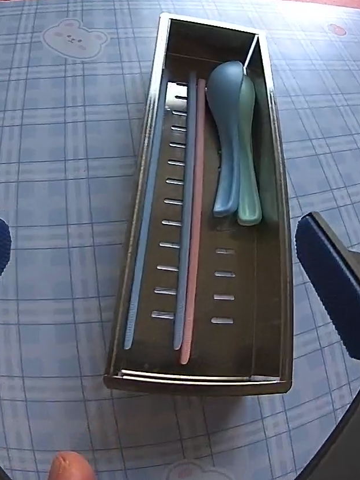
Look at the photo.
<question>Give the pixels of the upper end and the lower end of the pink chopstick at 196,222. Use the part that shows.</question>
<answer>201,78 and 184,364</answer>
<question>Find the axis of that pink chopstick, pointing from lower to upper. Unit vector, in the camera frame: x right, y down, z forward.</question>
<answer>x=0.07, y=-0.95, z=0.31</answer>
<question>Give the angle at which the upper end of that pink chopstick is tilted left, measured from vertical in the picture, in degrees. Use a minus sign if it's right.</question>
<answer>-3</answer>
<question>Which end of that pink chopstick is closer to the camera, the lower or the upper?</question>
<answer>The lower end.</answer>
